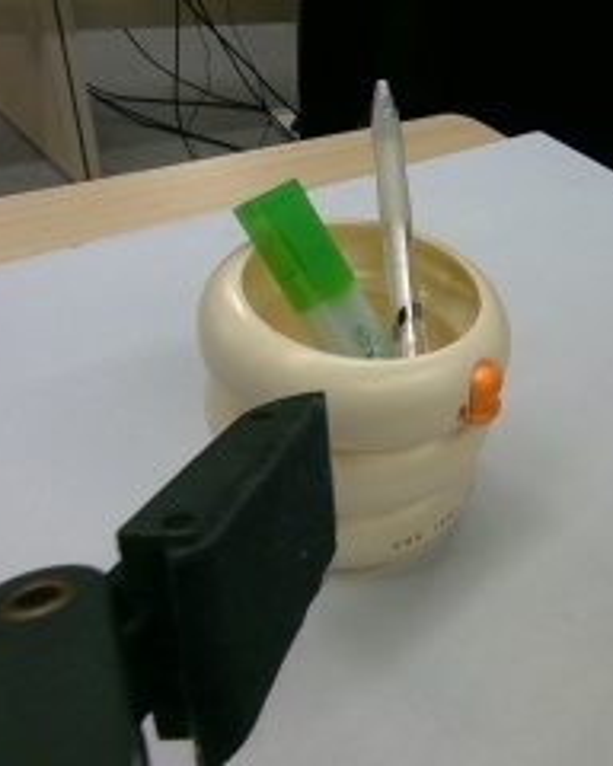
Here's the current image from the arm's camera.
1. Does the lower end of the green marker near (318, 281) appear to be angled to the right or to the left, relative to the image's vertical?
right
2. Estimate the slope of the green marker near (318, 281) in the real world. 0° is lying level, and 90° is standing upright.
46°
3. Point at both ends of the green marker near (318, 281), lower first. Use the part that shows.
(371, 364) and (262, 192)
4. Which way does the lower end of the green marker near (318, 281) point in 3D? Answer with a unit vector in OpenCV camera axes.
(0.54, 0.82, 0.19)
